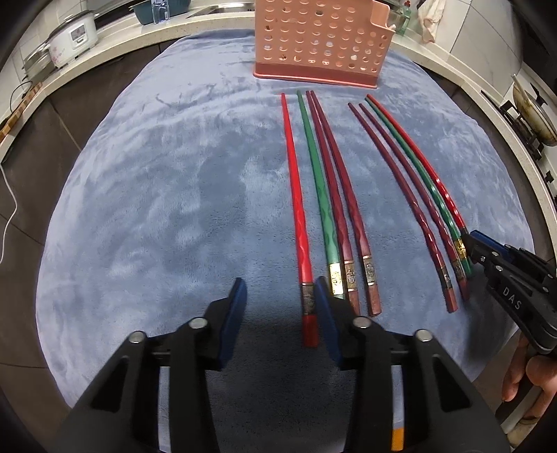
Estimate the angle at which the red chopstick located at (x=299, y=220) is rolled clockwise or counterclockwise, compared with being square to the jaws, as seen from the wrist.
counterclockwise by 4°
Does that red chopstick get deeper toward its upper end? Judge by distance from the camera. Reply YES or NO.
YES
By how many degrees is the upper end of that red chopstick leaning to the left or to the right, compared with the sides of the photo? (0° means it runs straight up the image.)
to the left by 6°
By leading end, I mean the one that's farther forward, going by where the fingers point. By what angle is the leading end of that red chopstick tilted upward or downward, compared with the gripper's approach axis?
upward by 50°
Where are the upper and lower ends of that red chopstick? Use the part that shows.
(x=282, y=93) and (x=311, y=347)
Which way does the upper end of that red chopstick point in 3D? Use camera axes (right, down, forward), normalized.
x=-0.06, y=-0.91, z=0.42
